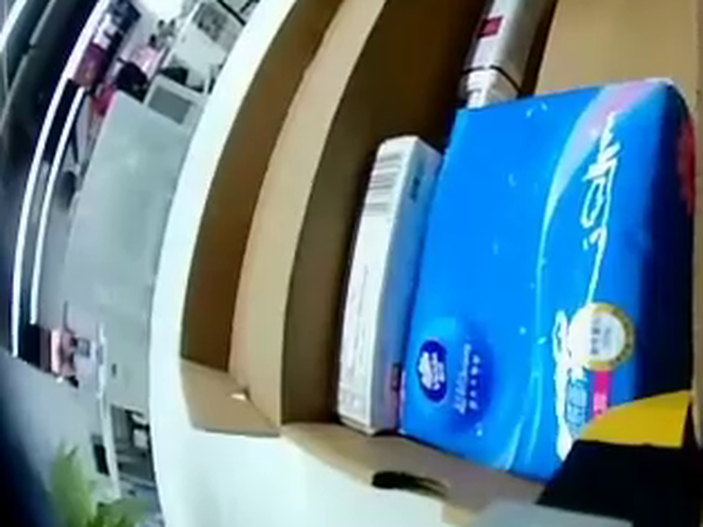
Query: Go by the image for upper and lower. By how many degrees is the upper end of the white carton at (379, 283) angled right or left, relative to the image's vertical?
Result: 9° right
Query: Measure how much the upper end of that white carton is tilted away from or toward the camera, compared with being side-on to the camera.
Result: 7° away
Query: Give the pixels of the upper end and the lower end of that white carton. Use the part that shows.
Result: (414, 136) and (365, 433)
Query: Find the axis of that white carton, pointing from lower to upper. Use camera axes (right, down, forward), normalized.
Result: x=0.23, y=-0.96, z=0.14
